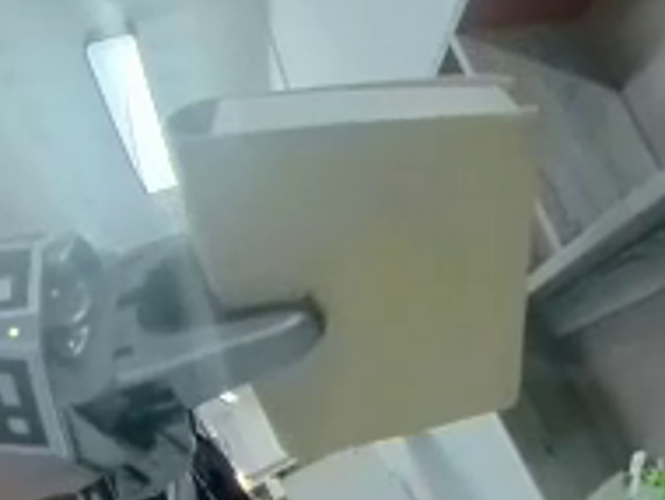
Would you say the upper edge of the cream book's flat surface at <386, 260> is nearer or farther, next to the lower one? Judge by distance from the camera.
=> nearer
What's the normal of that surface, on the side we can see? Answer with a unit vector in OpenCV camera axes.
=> [-0.01, 0.54, -0.84]
